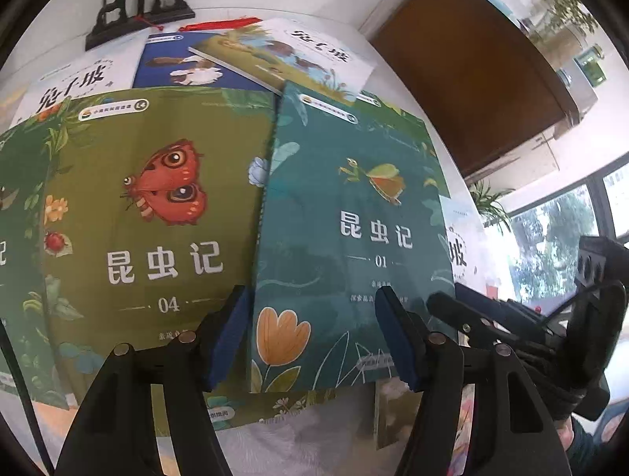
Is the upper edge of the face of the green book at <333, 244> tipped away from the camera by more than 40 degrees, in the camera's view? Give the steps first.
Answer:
Normal (right, down, forward): [0.42, -0.29, -0.86]
Result: No
